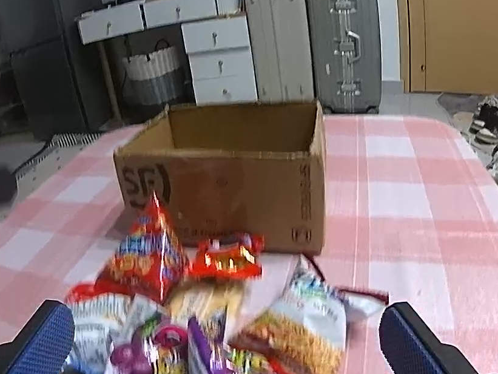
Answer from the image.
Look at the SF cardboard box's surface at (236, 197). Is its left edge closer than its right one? No.
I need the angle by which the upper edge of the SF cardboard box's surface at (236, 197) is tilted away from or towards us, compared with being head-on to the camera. Towards by 31 degrees.
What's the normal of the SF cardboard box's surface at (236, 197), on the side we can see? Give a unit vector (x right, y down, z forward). x=-0.24, y=0.47, z=-0.85
